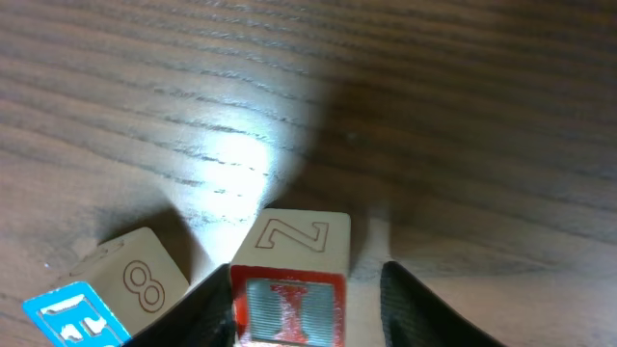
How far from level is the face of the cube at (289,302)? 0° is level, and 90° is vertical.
5 degrees
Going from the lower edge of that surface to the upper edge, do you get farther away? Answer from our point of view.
nope
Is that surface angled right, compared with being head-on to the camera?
nope
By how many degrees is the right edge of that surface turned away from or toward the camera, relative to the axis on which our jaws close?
8 degrees toward the camera
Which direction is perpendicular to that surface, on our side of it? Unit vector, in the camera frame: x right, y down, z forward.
[-0.14, 0.28, -0.95]
